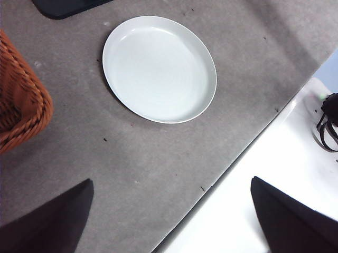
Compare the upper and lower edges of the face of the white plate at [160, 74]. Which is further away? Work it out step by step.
Normal (right, down, forward): [0.34, -0.27, -0.90]
Result: upper
